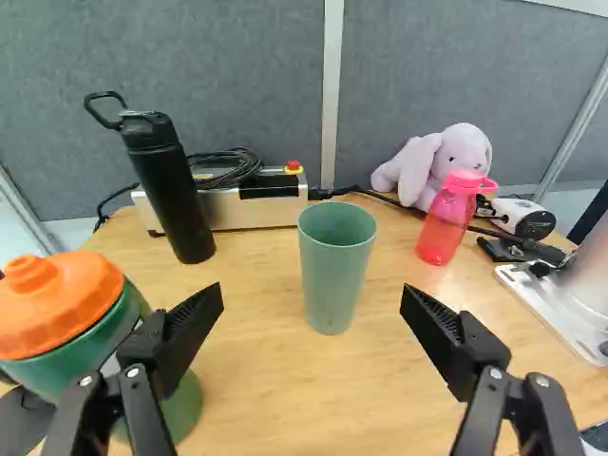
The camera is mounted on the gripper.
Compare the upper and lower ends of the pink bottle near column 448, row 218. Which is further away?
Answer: lower
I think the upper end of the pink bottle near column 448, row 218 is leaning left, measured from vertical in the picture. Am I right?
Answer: no
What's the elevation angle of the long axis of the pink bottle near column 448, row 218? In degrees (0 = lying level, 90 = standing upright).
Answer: 85°
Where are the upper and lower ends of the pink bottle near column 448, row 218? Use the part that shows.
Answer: column 469, row 169 and column 428, row 262
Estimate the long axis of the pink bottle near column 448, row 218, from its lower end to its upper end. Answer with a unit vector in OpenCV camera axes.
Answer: x=0.05, y=-0.86, z=-0.51
